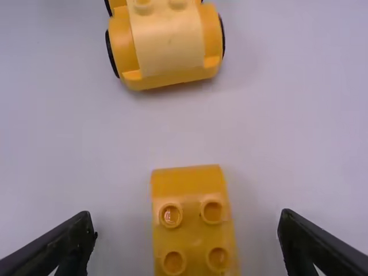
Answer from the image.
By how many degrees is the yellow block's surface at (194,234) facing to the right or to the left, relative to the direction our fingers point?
right by 1°
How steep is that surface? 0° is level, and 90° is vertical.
2°
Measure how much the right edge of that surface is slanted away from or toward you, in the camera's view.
away by 2°
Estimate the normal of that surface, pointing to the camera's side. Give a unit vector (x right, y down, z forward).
[0.00, -0.34, -0.94]
